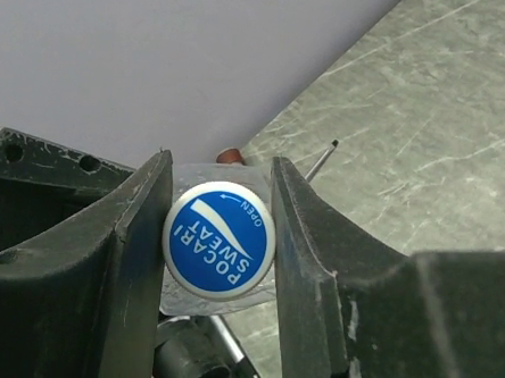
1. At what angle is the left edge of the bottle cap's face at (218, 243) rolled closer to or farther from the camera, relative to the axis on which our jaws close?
1° closer.
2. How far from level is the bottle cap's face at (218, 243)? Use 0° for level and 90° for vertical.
38°.
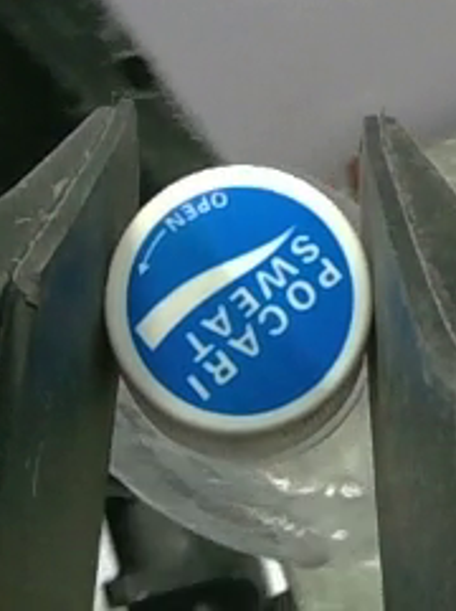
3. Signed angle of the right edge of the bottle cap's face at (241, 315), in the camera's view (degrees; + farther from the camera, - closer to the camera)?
-8
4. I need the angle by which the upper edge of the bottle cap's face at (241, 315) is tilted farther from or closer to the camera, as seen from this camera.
3° farther.
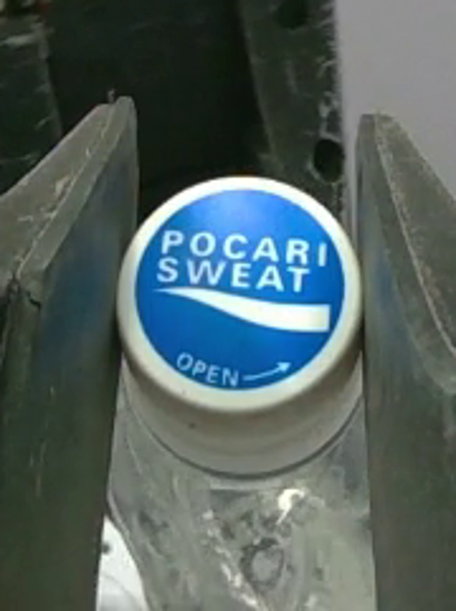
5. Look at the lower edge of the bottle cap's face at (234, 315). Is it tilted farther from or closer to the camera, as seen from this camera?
Closer.
